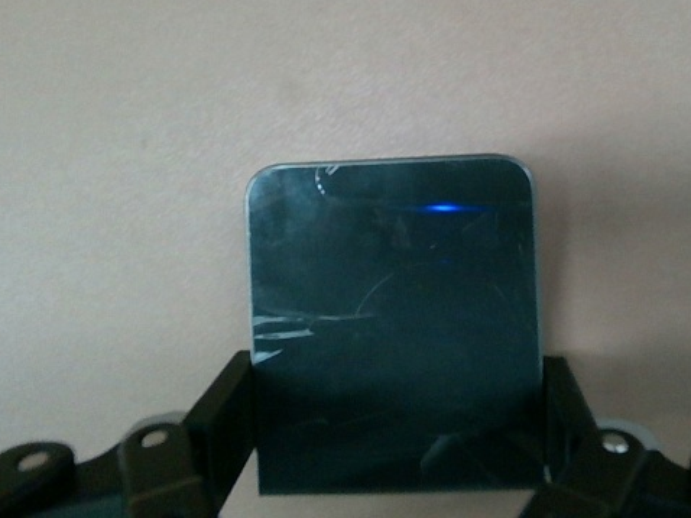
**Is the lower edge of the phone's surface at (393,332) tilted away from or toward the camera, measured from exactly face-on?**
away

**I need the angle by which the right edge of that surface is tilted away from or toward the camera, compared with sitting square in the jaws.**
toward by 3 degrees

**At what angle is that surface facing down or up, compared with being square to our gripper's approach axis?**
up by 7 degrees

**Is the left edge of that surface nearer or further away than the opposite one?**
further away

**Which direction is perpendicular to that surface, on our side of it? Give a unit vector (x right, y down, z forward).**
[-0.22, 0.15, -0.96]

